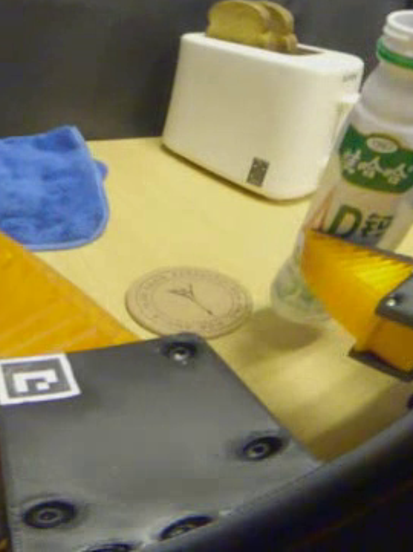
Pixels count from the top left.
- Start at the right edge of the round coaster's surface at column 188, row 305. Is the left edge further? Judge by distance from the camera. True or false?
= False.
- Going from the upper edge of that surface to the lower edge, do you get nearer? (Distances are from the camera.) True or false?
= True.
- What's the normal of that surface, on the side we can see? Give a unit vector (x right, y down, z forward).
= [0.26, -0.77, -0.59]
